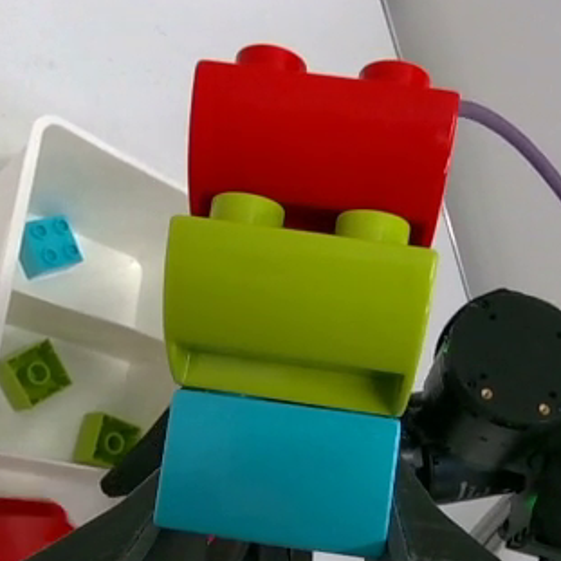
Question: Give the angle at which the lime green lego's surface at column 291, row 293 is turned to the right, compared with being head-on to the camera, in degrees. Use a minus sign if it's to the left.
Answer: -7

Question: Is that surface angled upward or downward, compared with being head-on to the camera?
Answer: Downward

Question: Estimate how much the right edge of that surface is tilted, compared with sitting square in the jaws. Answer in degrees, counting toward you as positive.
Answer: 6

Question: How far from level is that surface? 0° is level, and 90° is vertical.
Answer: 60 degrees

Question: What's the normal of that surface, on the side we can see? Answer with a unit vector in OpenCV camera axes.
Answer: x=-0.13, y=0.22, z=-0.97

